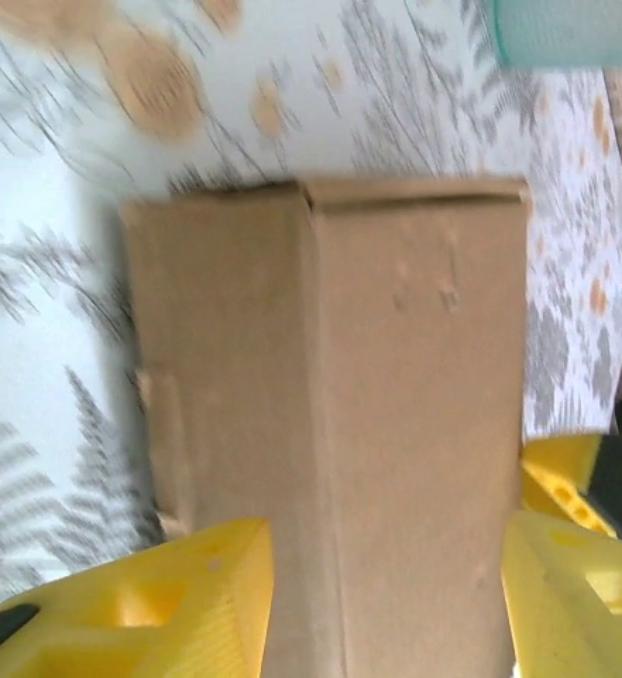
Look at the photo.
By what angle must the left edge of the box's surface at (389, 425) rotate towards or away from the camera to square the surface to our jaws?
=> turn it 56° away from the camera
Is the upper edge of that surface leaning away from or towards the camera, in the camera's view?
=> towards the camera
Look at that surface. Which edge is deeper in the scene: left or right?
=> the right edge
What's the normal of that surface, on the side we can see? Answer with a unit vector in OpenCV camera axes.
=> [0.75, 0.09, -0.65]
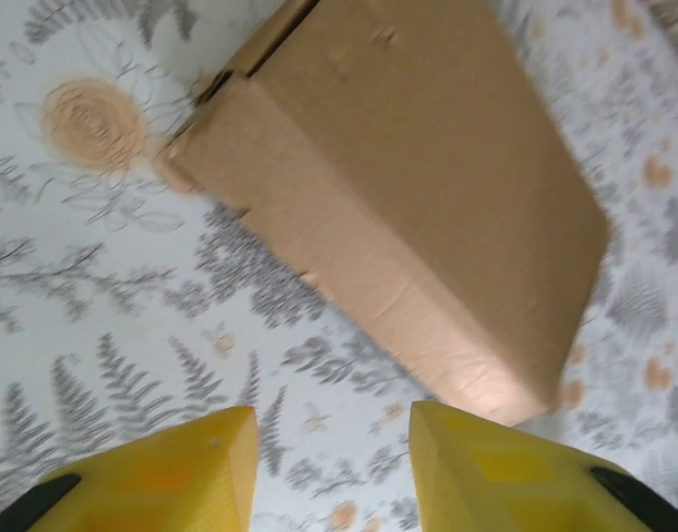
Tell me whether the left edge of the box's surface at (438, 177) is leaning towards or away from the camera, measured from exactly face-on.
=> towards the camera
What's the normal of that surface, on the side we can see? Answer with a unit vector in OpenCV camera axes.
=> [0.57, 0.00, -0.82]
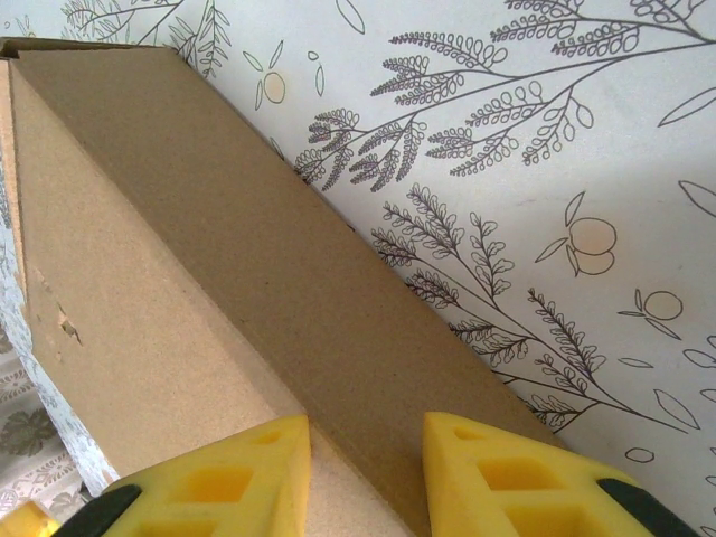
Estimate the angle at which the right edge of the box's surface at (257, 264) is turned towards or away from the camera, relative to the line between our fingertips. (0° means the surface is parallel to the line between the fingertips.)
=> 26° away from the camera
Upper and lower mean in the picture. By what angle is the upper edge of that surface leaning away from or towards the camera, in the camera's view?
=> 39° away from the camera
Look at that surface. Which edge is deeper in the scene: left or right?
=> the right edge
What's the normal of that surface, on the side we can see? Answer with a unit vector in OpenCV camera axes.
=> [0.42, -0.61, -0.67]
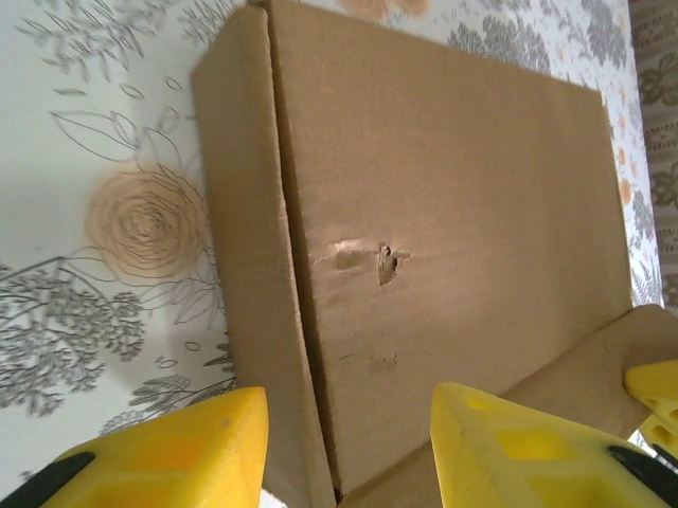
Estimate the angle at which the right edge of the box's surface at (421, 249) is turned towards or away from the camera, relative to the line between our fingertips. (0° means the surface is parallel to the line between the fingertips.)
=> 40° away from the camera
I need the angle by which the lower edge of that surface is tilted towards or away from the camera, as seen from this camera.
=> 6° towards the camera
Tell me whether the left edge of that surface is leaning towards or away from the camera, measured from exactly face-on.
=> towards the camera
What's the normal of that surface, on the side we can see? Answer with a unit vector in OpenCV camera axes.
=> [0.62, -0.06, -0.78]
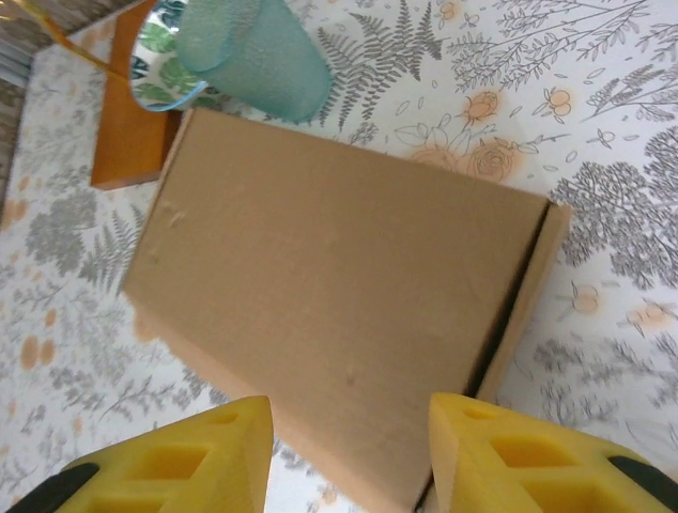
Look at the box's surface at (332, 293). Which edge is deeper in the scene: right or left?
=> the left edge
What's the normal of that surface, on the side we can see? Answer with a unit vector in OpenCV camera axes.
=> [-0.49, -0.19, -0.85]
